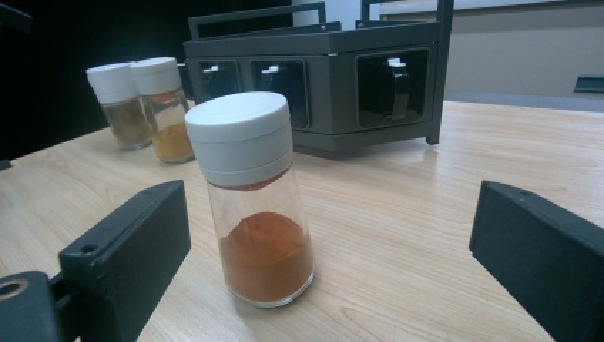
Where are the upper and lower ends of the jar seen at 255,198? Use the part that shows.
238,93 and 272,307
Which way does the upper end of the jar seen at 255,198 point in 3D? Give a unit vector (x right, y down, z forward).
(-0.07, -0.90, -0.44)
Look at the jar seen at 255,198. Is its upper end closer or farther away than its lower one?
closer
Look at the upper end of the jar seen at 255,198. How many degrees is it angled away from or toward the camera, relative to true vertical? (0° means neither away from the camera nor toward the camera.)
0 degrees
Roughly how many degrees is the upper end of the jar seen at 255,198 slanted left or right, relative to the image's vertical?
9 degrees left
